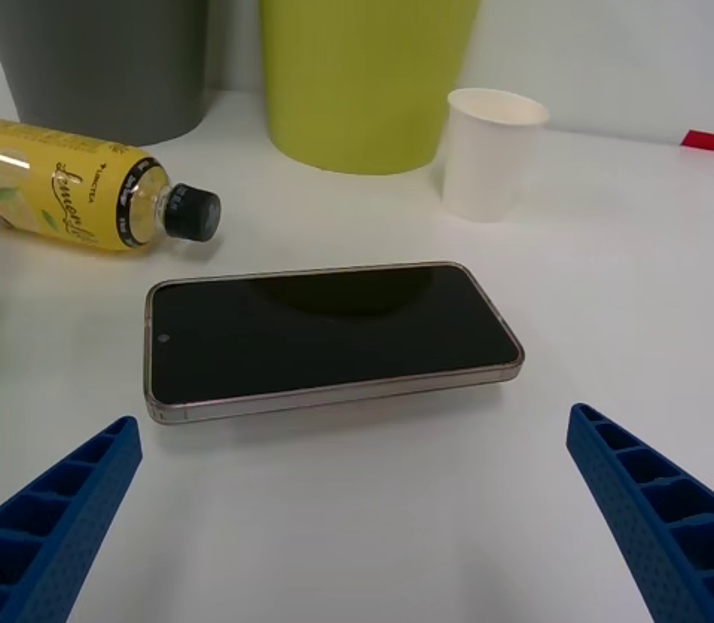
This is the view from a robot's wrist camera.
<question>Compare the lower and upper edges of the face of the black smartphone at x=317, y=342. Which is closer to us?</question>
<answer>the lower edge</answer>
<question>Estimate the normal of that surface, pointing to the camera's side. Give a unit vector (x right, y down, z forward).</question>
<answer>[0.11, -0.77, -0.63]</answer>
